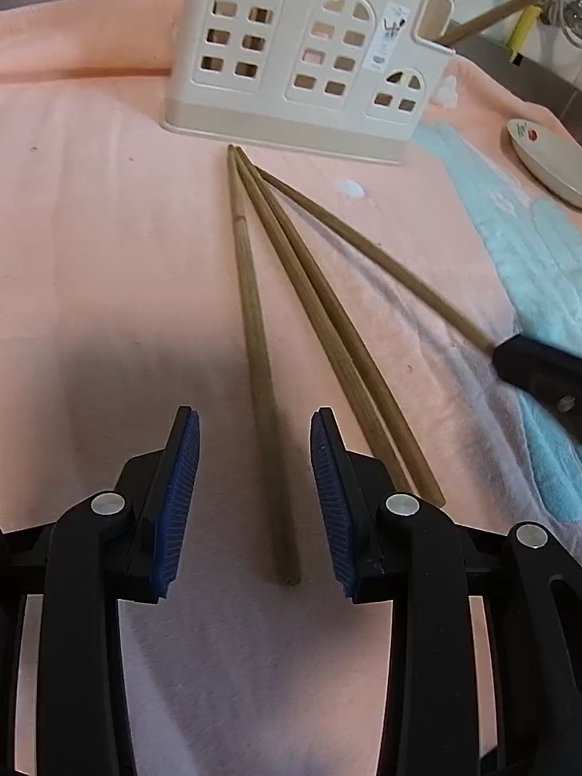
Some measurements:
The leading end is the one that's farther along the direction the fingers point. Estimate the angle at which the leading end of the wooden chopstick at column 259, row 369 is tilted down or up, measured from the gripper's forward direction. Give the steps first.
Ends: upper column 229, row 150; lower column 290, row 585
Axis, lower to upper (right, down, forward): x=-0.16, y=-0.88, z=0.45
Fingers: x=-0.09, y=-0.43, z=0.90
Result: up by 36°
